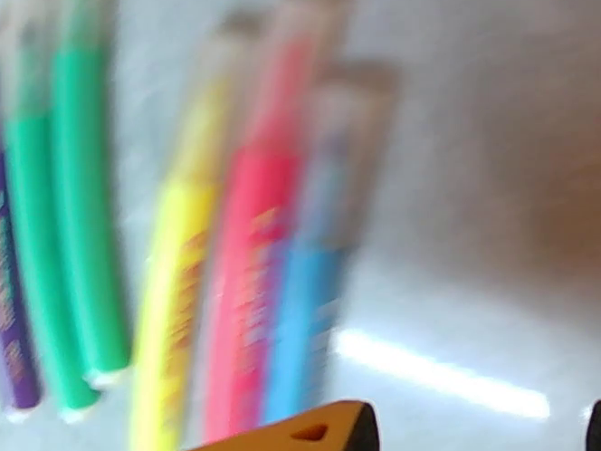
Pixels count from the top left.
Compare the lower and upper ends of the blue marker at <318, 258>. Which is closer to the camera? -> upper
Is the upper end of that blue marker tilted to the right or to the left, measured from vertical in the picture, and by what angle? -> right by 11 deg
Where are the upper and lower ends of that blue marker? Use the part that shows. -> <356, 84> and <288, 429>
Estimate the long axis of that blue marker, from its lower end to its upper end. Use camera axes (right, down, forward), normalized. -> x=0.21, y=-0.97, z=-0.10
